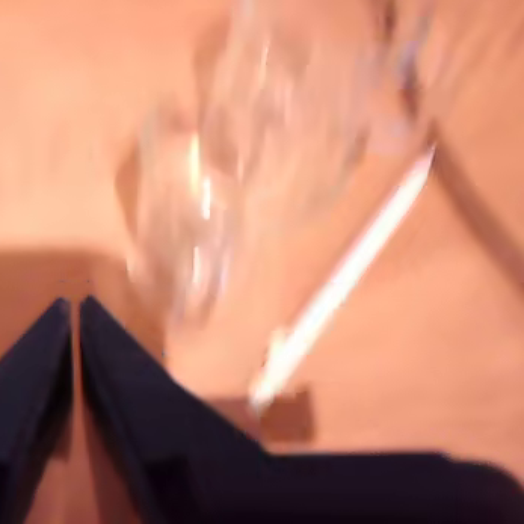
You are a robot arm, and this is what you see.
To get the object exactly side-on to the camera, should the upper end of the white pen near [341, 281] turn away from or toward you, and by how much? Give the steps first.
Ends: upper [439, 149]; lower [248, 407]
Axis, lower to upper (right, down, forward): x=0.55, y=-0.71, z=0.43
Result: Turn it 29° toward me
